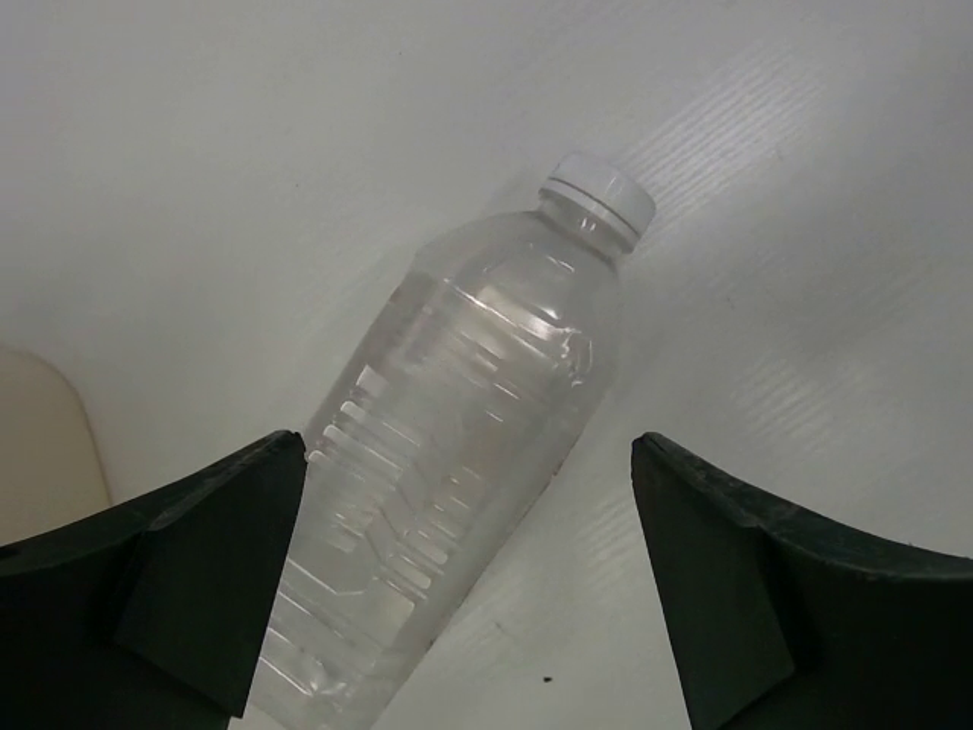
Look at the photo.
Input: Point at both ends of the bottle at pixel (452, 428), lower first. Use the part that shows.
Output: (283, 725) and (603, 162)
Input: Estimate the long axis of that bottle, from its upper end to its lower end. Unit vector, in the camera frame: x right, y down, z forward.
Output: x=-0.49, y=0.87, z=0.05
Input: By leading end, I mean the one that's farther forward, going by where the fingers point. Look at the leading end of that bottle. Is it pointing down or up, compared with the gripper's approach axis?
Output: Up.
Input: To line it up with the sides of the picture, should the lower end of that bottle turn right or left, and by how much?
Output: Turn it 30 degrees right.
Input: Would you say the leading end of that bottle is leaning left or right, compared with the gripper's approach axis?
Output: Right.
